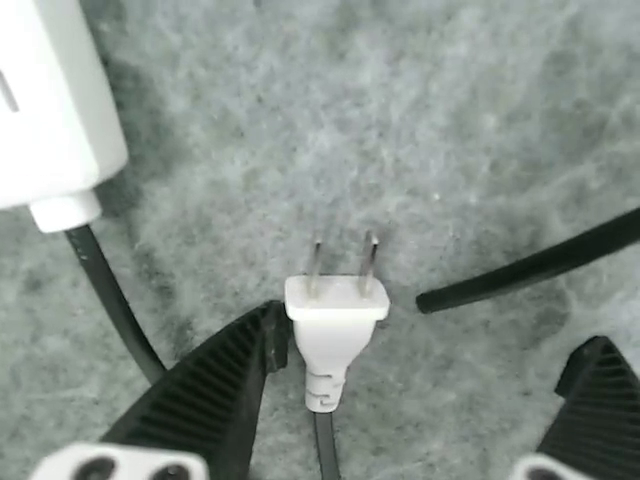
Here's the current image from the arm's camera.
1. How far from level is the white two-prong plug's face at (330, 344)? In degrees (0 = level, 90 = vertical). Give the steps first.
Normal (right, down, forward): x=0.07, y=0.58, z=-0.81
Up: x=0.08, y=0.41, z=-0.91
Result: 11 degrees
